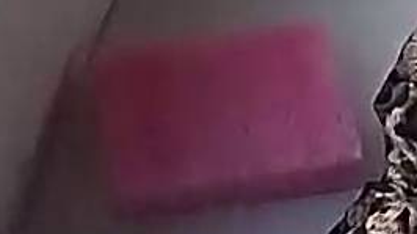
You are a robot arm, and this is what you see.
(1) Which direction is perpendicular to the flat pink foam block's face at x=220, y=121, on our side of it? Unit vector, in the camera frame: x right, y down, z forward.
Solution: (0.00, -0.40, -0.92)
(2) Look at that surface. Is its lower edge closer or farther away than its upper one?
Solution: Closer.
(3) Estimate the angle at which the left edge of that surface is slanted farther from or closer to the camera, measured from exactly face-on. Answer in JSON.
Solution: {"direction": "closer", "degrees": 1}
